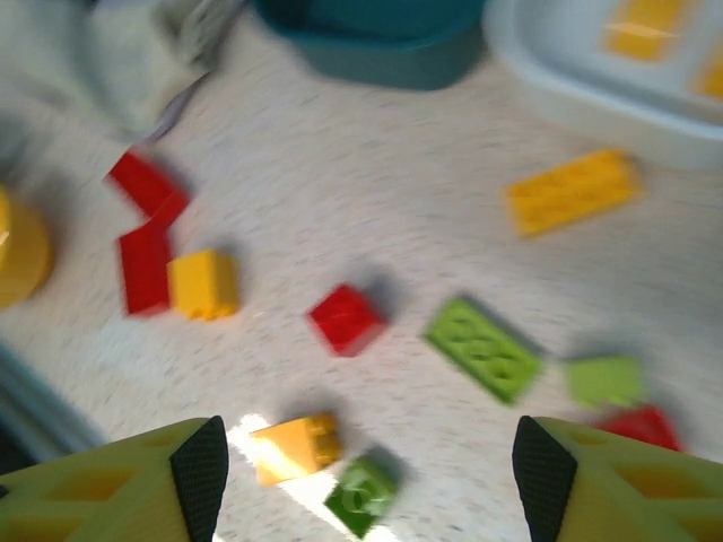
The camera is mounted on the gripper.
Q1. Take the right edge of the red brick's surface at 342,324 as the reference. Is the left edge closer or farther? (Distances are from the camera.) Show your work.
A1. Normal (right, down, forward): (-0.26, -0.21, -0.94)
Result: farther

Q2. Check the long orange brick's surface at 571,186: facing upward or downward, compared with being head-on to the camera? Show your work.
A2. Normal (right, down, forward): (-0.30, -0.20, -0.93)
Result: upward

